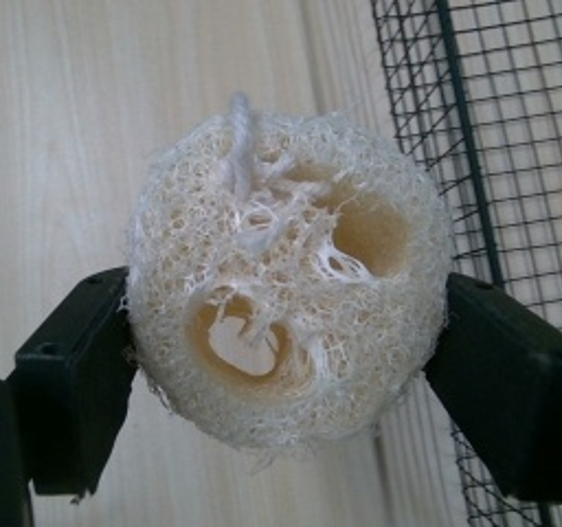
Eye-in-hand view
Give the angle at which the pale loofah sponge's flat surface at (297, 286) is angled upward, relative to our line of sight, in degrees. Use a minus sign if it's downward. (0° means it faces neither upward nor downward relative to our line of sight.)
-7

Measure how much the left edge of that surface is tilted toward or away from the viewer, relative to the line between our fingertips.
toward the viewer by 3°

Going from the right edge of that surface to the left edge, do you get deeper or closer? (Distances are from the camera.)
closer

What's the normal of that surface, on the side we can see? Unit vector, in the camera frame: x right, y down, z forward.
(0.16, 0.08, -0.98)

